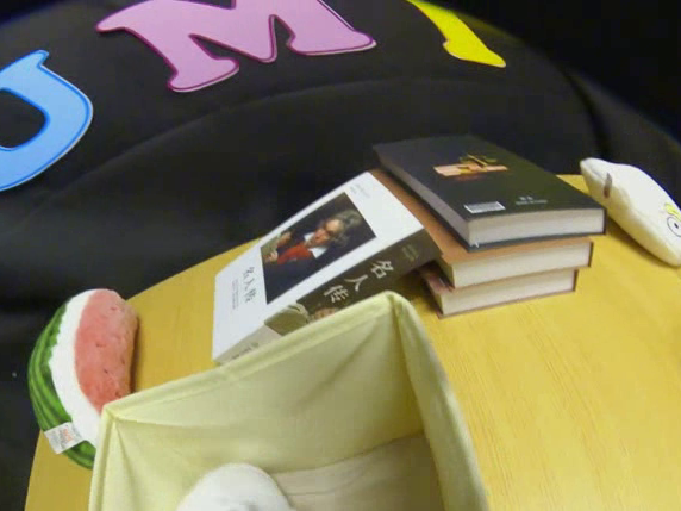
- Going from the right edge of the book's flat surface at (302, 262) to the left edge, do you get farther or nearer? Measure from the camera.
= Farther.
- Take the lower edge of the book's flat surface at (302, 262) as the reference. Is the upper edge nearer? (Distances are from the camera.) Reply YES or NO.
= NO
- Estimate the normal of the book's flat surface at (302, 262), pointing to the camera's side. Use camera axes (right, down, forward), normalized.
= (-0.59, -0.61, -0.52)
